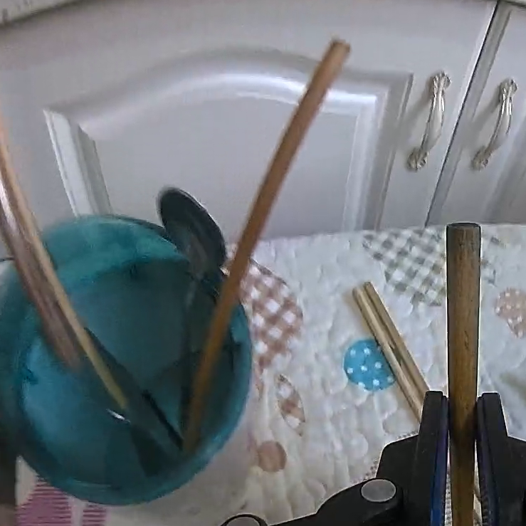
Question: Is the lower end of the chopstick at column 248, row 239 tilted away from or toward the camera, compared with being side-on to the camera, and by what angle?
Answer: 18 deg away

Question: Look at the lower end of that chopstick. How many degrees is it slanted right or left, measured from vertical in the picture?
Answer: 21 deg left

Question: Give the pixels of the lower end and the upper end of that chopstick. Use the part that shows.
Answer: column 187, row 450 and column 344, row 42

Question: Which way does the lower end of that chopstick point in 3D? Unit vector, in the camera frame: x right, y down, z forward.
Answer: x=-0.35, y=0.90, z=0.27

